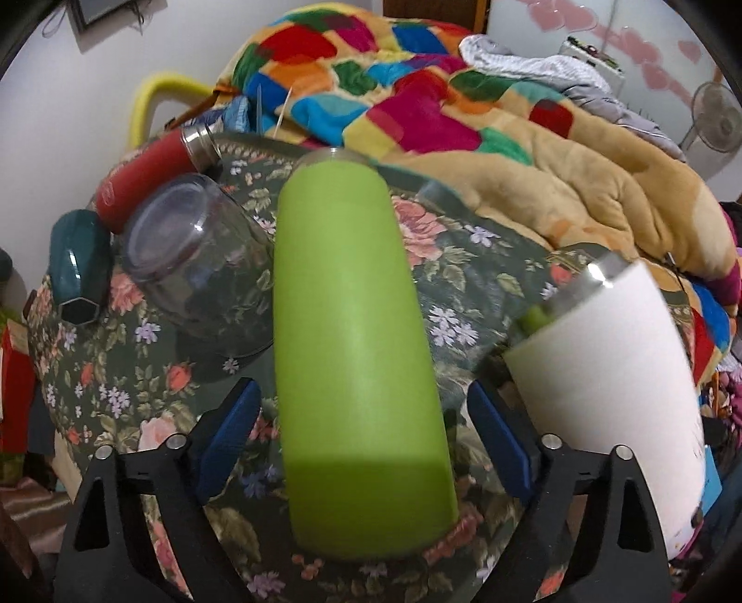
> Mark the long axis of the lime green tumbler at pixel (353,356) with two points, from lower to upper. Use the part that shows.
(383,558) and (328,150)
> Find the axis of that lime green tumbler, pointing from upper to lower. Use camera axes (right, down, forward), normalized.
(0.15, 0.90, -0.41)
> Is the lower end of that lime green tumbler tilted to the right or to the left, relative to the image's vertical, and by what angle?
8 degrees to the right
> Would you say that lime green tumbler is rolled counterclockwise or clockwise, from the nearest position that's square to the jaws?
counterclockwise
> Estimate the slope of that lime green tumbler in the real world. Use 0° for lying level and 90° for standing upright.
1 degree
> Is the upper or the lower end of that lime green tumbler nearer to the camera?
the lower end
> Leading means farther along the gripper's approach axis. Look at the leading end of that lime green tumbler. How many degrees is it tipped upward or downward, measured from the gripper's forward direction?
52 degrees upward
